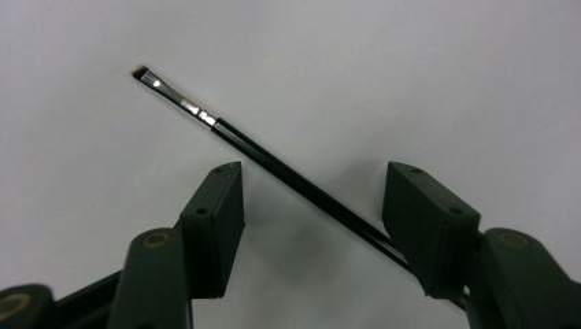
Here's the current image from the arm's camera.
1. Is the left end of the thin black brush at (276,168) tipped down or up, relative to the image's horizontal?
up
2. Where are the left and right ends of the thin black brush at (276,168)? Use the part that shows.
(135,68) and (413,264)
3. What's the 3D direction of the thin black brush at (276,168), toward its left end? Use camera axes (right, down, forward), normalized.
(-0.82, -0.58, -0.02)
